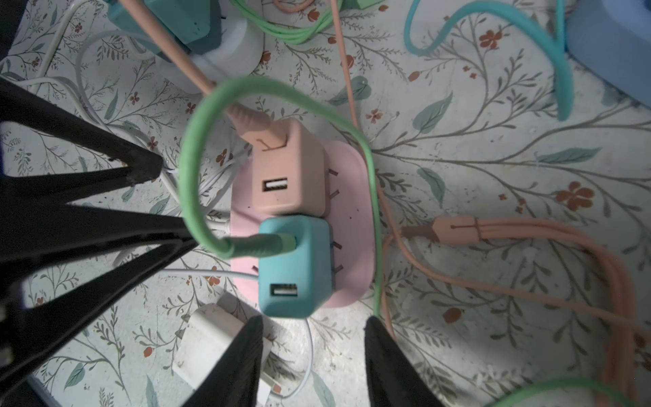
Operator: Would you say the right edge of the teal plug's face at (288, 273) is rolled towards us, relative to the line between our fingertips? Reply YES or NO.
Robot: YES
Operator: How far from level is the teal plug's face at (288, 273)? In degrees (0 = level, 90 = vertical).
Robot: 3°
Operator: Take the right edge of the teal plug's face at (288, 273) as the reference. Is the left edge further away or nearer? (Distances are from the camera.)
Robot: further away
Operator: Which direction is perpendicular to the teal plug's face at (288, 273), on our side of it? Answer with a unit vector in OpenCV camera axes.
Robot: (-0.20, -0.11, -0.97)
